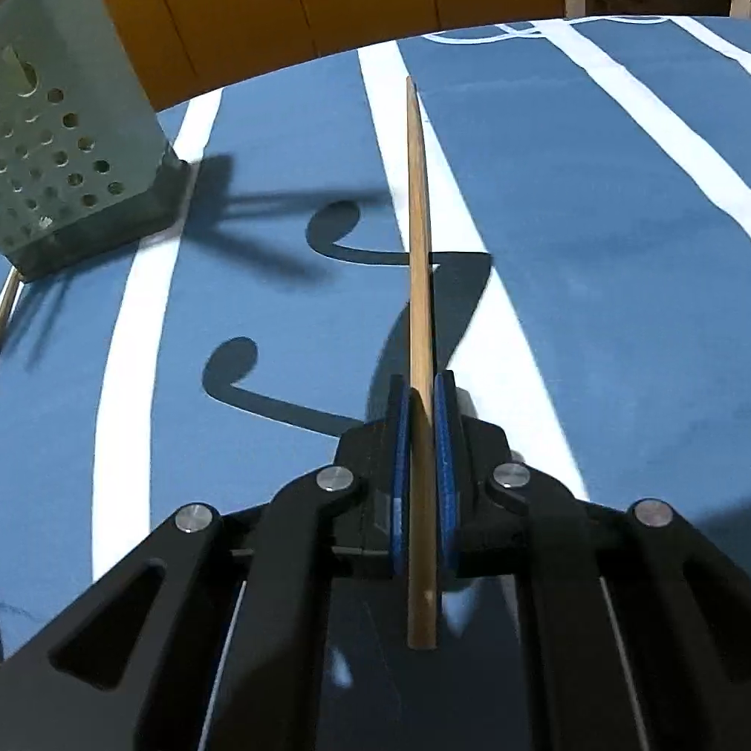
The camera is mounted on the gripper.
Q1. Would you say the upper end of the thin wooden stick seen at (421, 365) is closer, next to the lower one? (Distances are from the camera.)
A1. no

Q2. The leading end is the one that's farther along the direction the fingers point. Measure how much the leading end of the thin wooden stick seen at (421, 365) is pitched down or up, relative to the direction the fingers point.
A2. 35 degrees up

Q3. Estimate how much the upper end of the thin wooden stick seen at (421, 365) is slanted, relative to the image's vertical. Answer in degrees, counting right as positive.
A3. -1

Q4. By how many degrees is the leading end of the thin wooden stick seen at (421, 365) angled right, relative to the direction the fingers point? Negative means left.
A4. -1

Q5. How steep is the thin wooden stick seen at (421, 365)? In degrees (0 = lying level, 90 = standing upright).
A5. 0 degrees

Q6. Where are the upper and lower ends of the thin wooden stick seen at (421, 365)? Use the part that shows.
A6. (415, 76) and (427, 648)

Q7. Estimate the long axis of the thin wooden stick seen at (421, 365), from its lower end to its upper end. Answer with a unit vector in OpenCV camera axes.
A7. [0.04, -0.89, 0.46]

